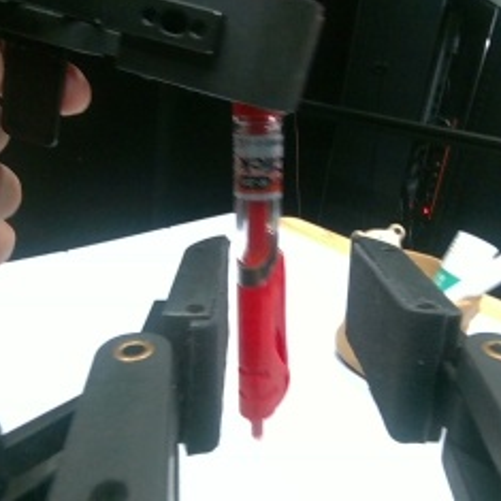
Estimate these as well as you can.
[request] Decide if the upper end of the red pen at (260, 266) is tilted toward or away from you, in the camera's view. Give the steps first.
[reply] Ends: upper (255, 102); lower (266, 435)
Axis, lower to upper (right, down, forward): [-0.04, -0.93, -0.35]
Result: toward me
